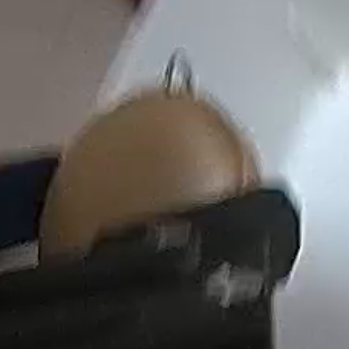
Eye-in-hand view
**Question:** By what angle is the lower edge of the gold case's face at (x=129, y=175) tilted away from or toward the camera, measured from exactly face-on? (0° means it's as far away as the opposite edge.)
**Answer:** 14° toward the camera.

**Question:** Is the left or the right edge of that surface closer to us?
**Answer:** The right edge.

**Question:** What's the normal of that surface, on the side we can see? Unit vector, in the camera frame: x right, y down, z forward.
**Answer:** (-0.54, -0.19, -0.82)

